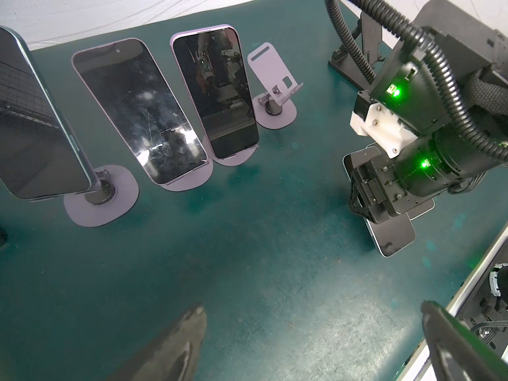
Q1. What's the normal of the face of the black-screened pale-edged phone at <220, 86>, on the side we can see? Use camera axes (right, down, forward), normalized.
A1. [0.41, 0.58, -0.70]

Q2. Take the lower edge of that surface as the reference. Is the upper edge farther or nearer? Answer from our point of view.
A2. Nearer.

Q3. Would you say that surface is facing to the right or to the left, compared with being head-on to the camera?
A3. Right.

